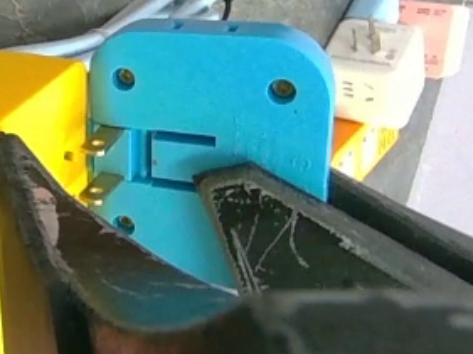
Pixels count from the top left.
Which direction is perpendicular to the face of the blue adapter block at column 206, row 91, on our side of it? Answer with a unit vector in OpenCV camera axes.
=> x=-0.16, y=0.37, z=-0.92
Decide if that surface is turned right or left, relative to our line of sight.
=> Left.
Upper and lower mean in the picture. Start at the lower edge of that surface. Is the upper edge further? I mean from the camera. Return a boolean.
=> False
